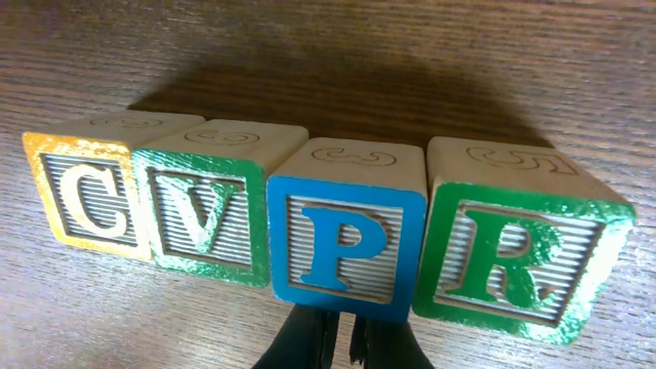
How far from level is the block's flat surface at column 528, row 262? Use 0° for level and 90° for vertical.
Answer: 2 degrees
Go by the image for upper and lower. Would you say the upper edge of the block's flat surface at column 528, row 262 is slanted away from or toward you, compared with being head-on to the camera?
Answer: toward me
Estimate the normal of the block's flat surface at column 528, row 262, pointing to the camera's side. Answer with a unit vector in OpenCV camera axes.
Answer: [-0.20, 0.35, -0.92]
